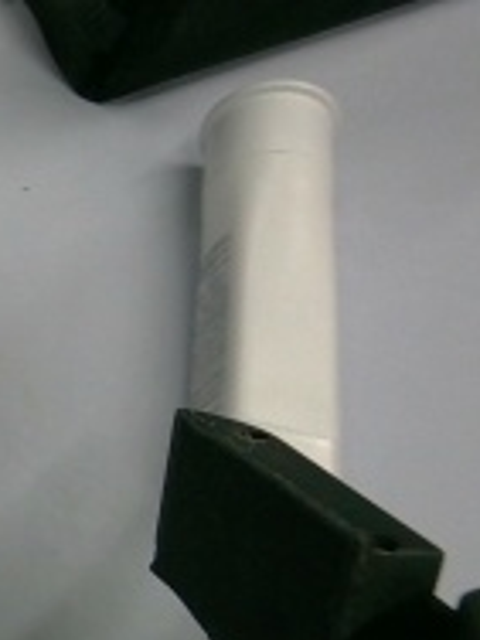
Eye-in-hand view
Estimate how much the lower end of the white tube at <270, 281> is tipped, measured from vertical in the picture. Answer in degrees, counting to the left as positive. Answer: 1
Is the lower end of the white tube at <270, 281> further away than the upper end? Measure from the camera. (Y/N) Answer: N
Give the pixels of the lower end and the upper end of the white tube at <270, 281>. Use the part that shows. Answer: <267, 467> and <272, 82>
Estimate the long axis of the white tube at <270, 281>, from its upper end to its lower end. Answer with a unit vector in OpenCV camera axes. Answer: (0.00, 0.88, -0.48)
